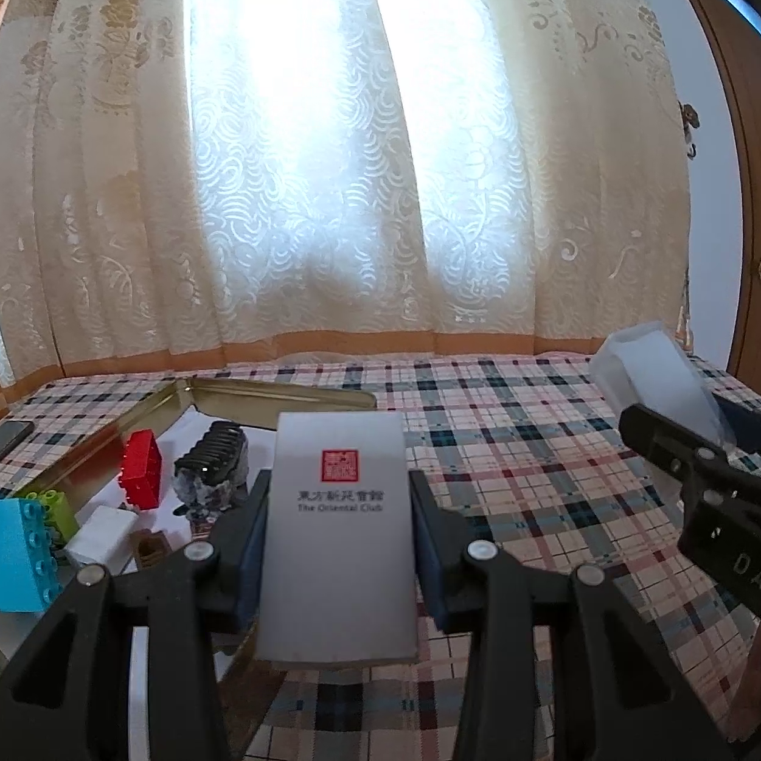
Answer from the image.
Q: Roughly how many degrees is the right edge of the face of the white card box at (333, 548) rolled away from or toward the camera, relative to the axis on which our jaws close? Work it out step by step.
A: Normal (right, down, forward): x=0.08, y=-0.63, z=-0.77
Line between the fingertips: x=0.99, y=0.01, z=0.12
Result: toward the camera by 1°
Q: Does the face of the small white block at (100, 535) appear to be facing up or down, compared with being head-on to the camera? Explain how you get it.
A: Normal (right, down, forward): x=0.05, y=-0.93, z=-0.35
Result: up
